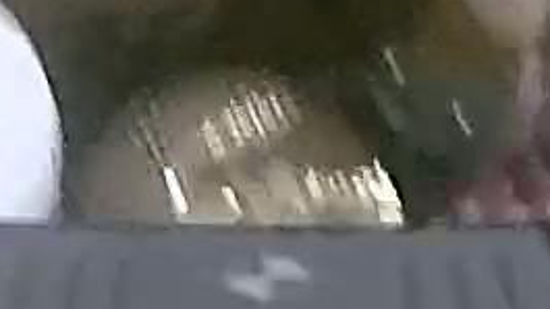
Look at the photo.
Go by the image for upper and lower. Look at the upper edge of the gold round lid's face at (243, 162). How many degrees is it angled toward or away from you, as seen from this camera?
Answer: 19° away
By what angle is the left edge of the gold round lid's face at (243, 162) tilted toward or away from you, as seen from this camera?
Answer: 8° toward
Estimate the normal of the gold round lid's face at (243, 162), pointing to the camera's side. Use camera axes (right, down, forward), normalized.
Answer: (0.16, -0.33, -0.93)
